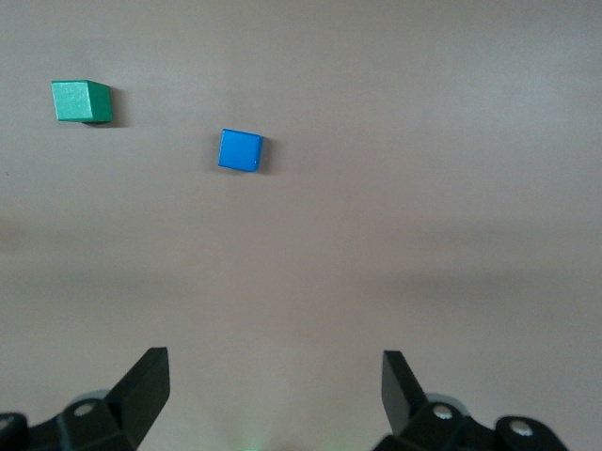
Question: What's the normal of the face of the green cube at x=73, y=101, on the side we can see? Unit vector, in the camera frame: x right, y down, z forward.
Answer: [0.00, 0.20, -0.98]

